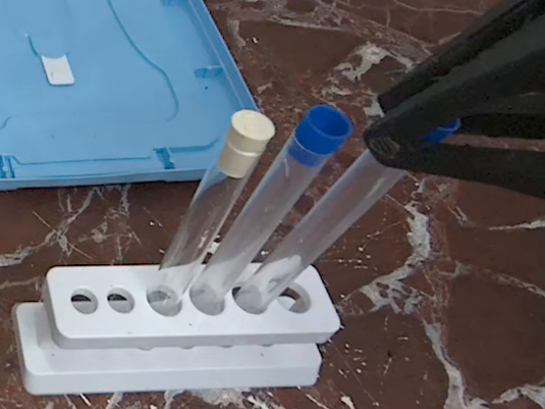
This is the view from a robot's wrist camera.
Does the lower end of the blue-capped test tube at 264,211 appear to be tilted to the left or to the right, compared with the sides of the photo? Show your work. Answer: Ends: lower 196,306; upper 338,110
Result: To the left.
